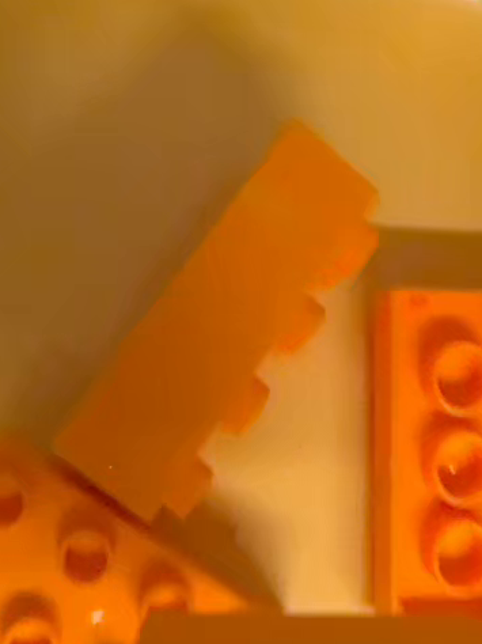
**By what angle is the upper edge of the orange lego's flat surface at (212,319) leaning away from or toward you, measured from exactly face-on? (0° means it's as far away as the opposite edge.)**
0 degrees

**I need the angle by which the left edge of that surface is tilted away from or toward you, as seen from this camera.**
5 degrees toward

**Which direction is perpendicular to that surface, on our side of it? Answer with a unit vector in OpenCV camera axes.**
(0.12, 0.00, -0.99)

